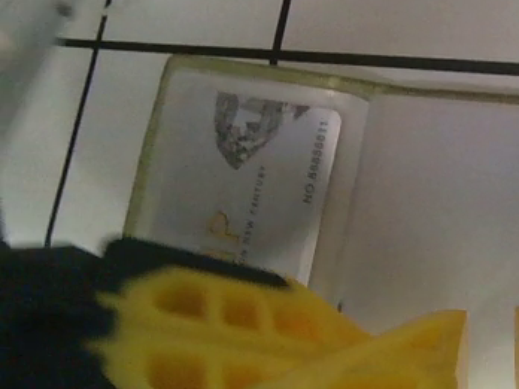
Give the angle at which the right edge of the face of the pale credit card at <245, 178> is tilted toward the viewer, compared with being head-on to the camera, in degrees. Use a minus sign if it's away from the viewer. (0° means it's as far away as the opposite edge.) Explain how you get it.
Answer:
Normal (right, down, forward): (-0.66, -0.13, -0.74)
Result: 43
